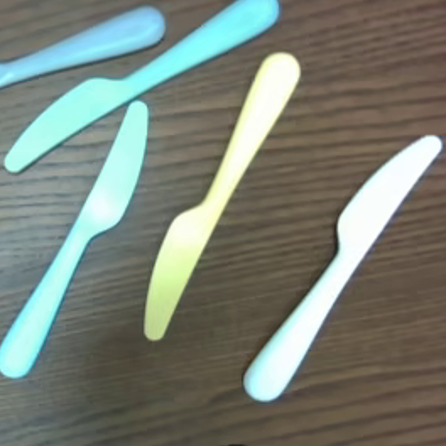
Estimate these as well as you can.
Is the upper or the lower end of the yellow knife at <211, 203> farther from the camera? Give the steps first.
Ends: upper <292, 56>; lower <139, 333>
Axis, lower to upper (right, down, forward): [0.46, -0.88, 0.15]
Result: upper
